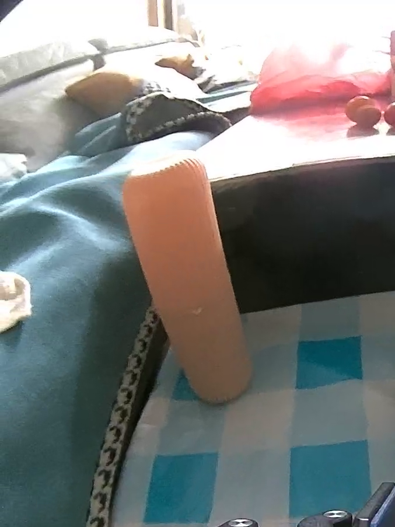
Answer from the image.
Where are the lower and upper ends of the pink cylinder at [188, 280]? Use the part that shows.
[230, 400] and [159, 158]
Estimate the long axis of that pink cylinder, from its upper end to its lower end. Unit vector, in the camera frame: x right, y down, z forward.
x=0.28, y=0.87, z=0.40
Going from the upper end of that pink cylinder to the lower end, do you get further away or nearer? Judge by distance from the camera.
further away
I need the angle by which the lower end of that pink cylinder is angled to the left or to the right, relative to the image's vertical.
16° to the right
